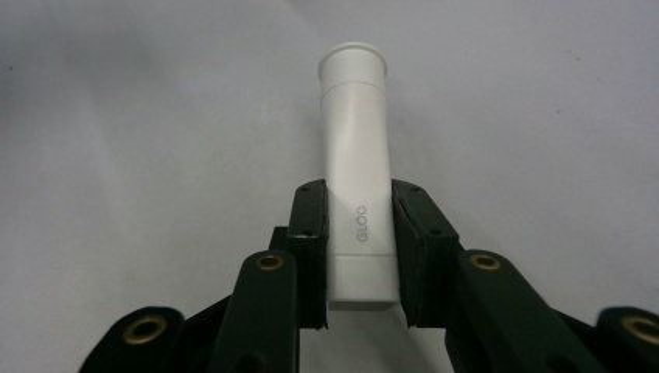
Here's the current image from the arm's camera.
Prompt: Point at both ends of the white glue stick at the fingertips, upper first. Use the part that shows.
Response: (353, 42) and (366, 308)

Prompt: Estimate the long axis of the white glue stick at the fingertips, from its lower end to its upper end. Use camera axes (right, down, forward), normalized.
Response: (-0.01, -0.92, 0.39)

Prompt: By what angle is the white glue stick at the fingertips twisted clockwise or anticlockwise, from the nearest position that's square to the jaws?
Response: 1 degree anticlockwise

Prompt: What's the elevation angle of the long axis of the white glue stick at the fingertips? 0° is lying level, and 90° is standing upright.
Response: 7 degrees

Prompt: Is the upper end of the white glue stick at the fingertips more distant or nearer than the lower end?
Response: more distant

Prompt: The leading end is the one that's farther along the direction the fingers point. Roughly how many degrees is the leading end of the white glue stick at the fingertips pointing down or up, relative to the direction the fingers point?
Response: 49 degrees up

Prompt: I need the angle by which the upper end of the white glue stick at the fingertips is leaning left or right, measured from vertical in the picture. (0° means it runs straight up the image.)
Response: 3 degrees left

